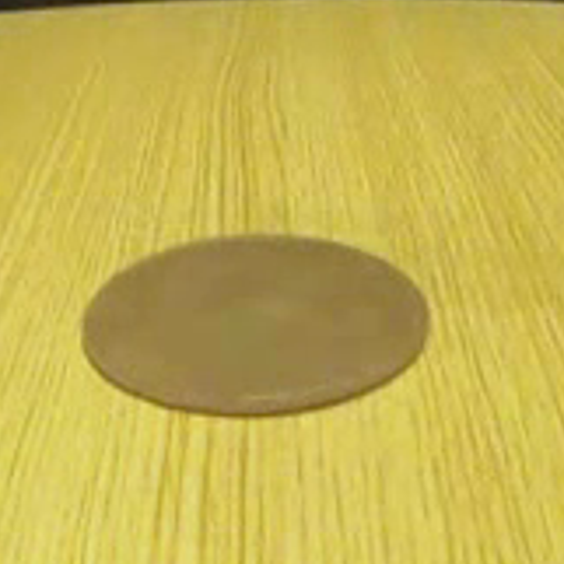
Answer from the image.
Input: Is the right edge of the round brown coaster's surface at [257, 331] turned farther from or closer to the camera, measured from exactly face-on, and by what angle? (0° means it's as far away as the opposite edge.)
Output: 3° closer.
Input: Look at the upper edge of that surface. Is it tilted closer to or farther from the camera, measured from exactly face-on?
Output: Farther.
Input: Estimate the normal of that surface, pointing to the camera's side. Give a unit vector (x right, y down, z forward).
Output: [-0.02, -0.86, -0.50]
